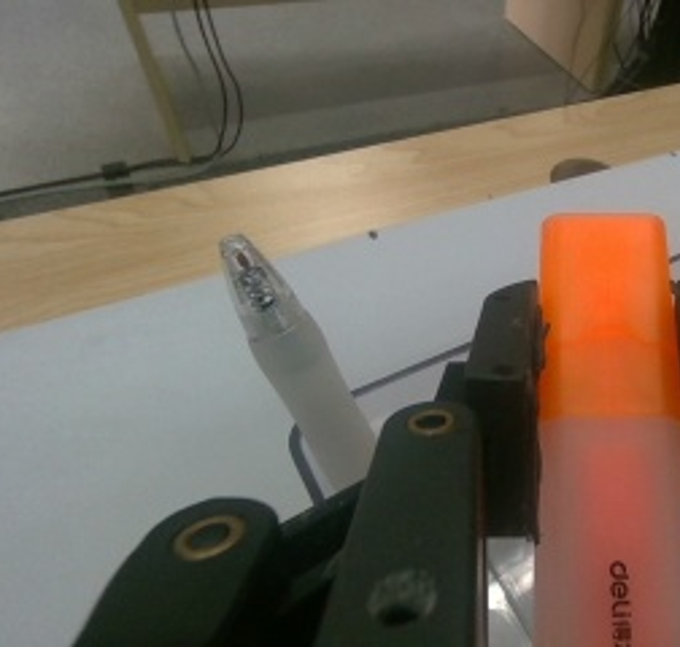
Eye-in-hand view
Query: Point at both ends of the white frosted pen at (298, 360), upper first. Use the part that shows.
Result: (230, 236) and (362, 476)
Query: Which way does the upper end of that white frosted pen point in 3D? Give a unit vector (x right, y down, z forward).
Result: (-0.41, -0.86, -0.32)
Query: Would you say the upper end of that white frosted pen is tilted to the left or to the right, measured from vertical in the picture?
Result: to the left
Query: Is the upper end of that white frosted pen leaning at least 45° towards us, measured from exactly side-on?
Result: no
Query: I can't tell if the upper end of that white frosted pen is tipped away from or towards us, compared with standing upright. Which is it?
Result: away from us
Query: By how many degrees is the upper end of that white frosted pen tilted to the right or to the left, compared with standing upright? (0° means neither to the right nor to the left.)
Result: to the left by 12°
